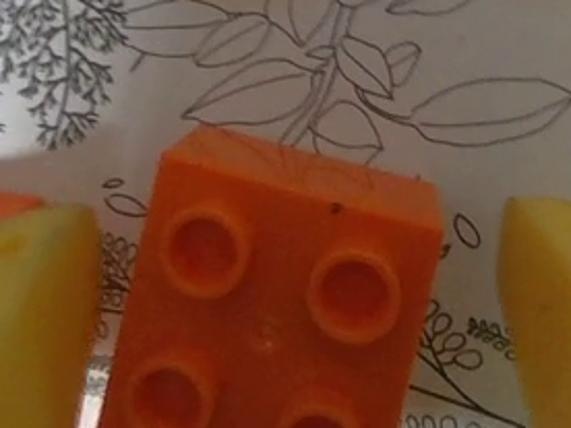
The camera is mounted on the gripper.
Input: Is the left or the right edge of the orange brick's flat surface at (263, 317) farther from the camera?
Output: left
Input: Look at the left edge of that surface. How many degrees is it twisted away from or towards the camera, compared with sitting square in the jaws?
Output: 7 deg away
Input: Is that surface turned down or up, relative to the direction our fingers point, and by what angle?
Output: 29 deg up
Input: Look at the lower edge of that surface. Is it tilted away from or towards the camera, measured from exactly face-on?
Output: away
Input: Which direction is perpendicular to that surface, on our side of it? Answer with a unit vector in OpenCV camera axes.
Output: [-0.14, 0.26, -0.96]
